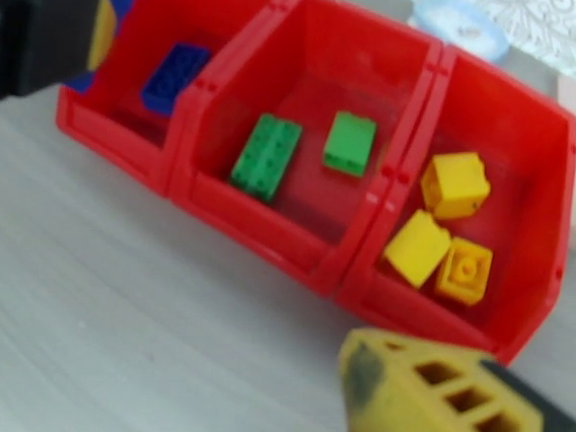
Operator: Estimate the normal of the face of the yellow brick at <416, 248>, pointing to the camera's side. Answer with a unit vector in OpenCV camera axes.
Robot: (0.07, -0.40, -0.91)
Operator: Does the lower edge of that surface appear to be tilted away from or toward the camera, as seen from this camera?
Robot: toward
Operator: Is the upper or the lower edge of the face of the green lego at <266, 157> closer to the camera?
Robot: lower
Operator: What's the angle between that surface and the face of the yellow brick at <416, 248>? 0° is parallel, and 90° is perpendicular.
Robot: 2 degrees
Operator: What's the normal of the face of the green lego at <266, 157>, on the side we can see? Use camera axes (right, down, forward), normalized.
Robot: (0.10, -0.40, -0.91)
